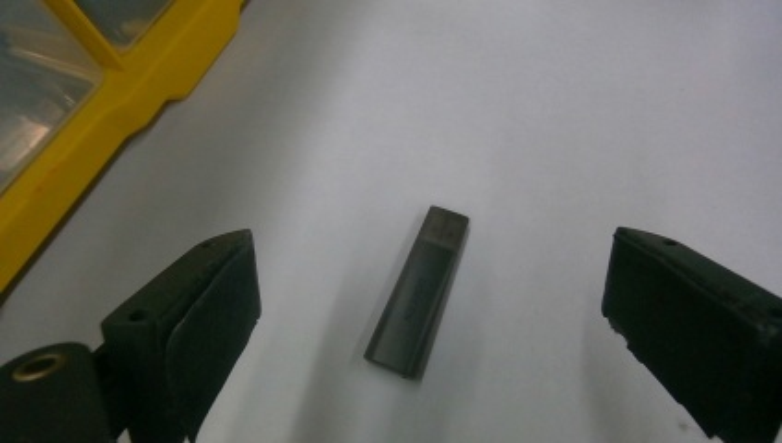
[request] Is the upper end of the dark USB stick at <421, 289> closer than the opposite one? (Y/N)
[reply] N
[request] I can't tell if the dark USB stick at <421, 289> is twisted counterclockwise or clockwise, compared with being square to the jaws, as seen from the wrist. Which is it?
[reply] CW
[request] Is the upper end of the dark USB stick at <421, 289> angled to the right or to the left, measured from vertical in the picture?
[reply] right
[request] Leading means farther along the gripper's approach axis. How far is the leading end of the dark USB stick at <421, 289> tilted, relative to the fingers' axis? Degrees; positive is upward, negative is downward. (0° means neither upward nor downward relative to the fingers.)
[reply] 48
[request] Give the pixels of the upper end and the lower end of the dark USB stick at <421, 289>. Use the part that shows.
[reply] <448, 210> and <391, 371>
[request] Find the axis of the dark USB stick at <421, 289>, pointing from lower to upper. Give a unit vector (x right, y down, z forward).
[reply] [0.36, -0.85, 0.39]
